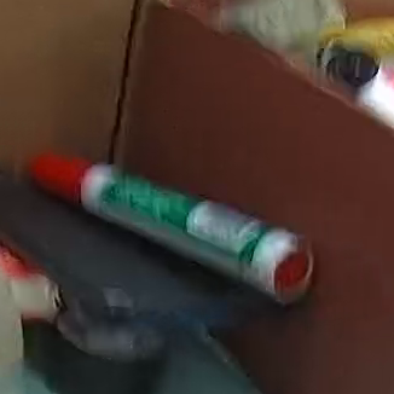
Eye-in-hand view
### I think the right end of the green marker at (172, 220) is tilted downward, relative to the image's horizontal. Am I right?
Yes

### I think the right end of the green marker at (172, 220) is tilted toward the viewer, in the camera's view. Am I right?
Yes

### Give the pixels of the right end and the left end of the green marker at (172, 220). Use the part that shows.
(310, 282) and (33, 162)

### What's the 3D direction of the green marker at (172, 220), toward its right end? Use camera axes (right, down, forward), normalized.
(0.66, 0.27, -0.70)

